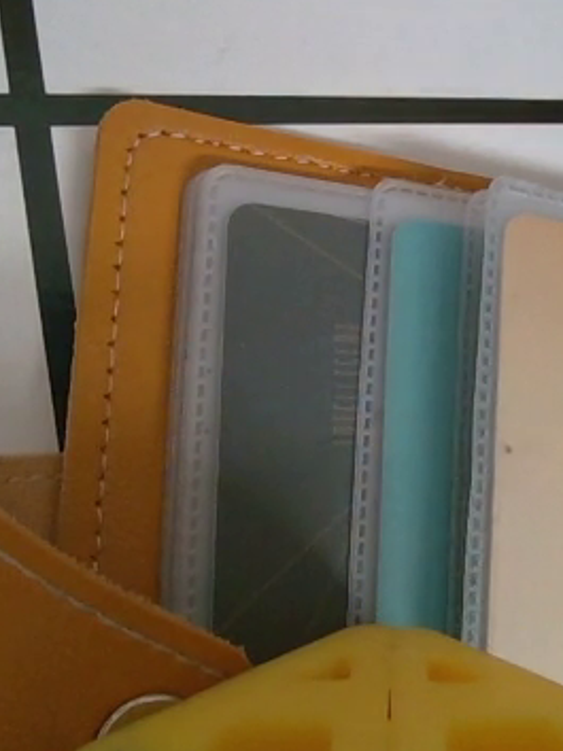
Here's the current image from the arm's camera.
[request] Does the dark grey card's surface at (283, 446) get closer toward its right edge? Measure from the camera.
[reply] no
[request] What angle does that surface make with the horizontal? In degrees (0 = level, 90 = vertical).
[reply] 6°
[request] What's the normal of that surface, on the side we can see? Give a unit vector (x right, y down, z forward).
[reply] (0.21, -0.11, -0.97)
